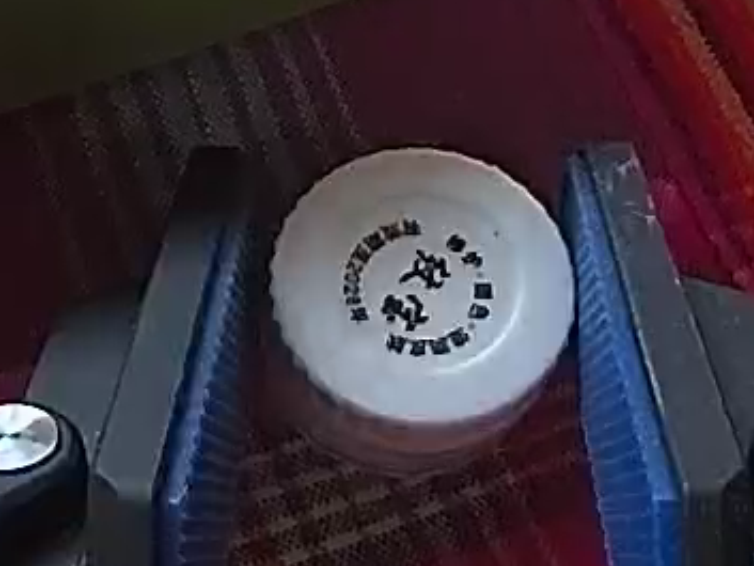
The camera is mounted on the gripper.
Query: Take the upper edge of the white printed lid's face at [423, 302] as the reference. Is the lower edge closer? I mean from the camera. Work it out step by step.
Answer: Normal (right, down, forward): (0.05, -0.24, -0.97)
Result: Yes.
